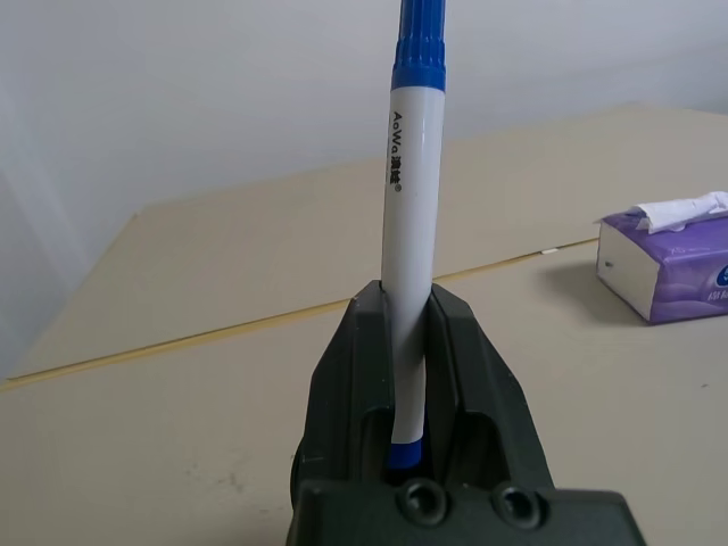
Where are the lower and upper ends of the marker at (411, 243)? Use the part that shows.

(404, 470) and (418, 0)

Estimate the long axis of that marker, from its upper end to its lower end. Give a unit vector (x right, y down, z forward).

[-0.01, 0.99, 0.14]

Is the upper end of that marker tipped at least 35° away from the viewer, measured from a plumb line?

Nope

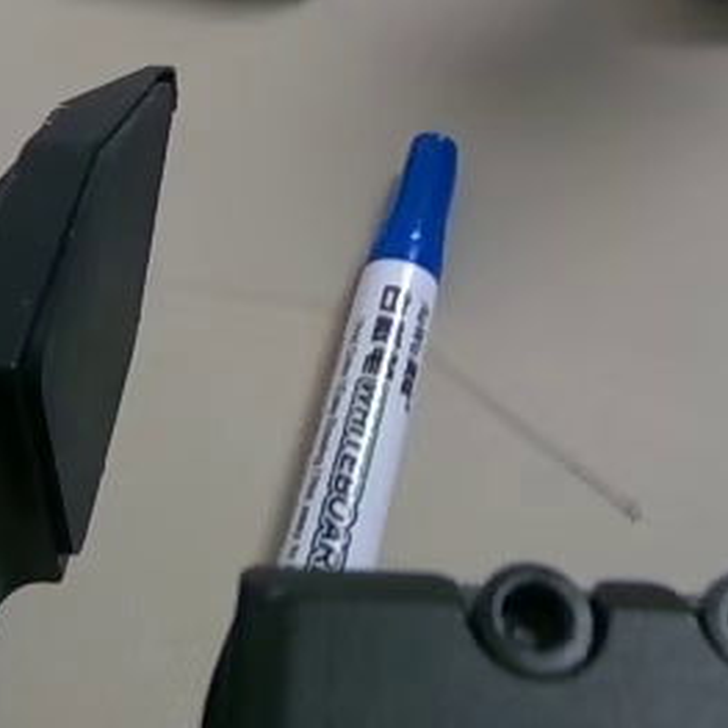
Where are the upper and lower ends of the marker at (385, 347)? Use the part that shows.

(441, 136) and (323, 576)

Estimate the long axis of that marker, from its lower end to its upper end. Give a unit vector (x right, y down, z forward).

[0.24, -0.85, 0.48]

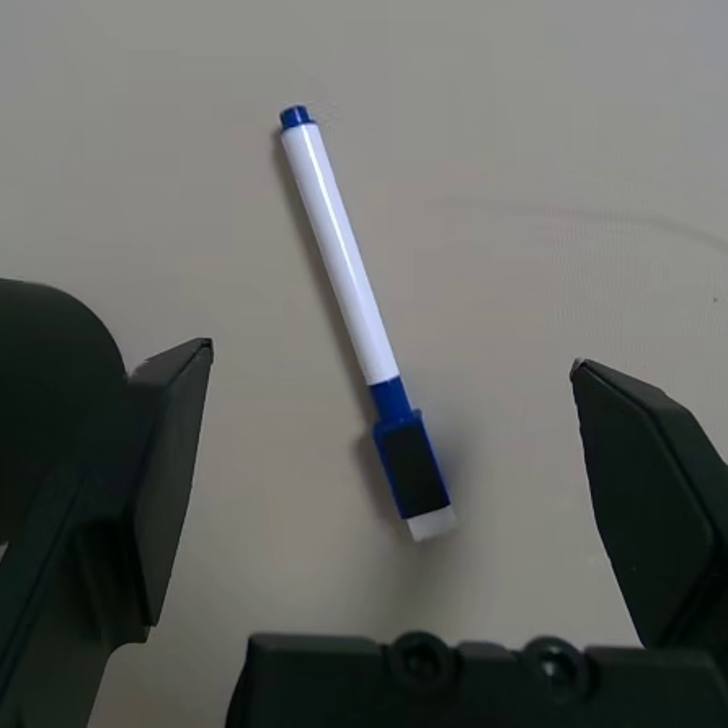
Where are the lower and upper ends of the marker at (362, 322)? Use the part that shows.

(435, 536) and (289, 107)

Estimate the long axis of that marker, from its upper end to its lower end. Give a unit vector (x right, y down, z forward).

[0.32, 0.95, 0.04]

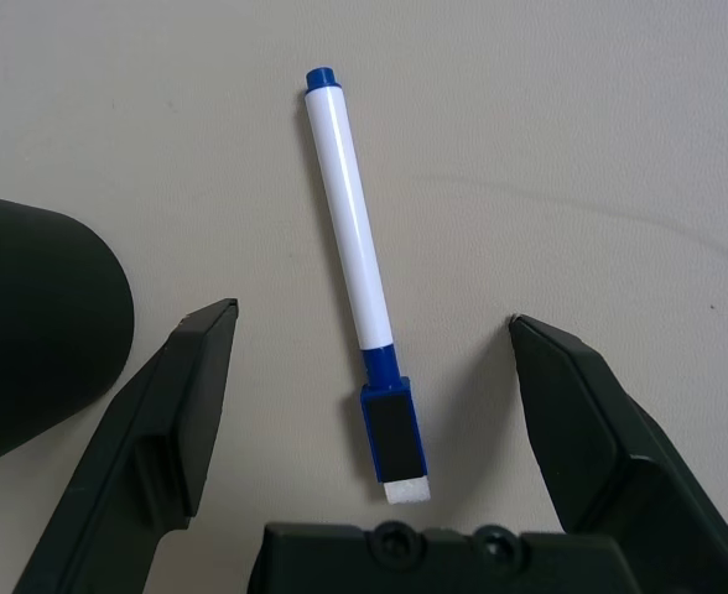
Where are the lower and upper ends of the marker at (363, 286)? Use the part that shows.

(408, 503) and (318, 68)

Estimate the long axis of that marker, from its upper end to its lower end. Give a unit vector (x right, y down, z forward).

[0.20, 0.98, 0.03]

